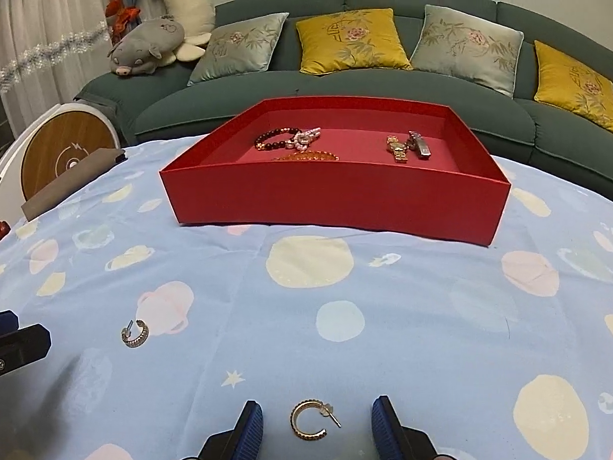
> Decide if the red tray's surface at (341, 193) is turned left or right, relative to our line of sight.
Left
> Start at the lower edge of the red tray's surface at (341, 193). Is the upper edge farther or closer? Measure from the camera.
Closer
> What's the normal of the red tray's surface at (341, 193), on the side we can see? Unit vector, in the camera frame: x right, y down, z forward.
x=-0.21, y=0.59, z=-0.78
